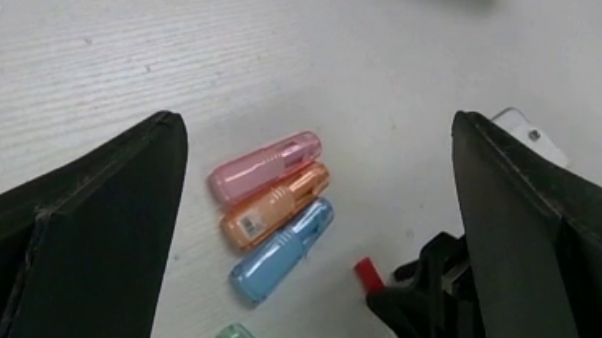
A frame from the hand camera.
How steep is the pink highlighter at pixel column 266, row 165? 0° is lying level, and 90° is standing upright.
2 degrees

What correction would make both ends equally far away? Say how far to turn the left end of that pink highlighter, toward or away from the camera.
turn it away from the camera by 30 degrees

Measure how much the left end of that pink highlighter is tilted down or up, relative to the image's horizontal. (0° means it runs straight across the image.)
down by 26 degrees

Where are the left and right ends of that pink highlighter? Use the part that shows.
column 212, row 192 and column 319, row 139

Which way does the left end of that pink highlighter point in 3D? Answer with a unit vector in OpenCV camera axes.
[-0.76, 0.38, -0.53]

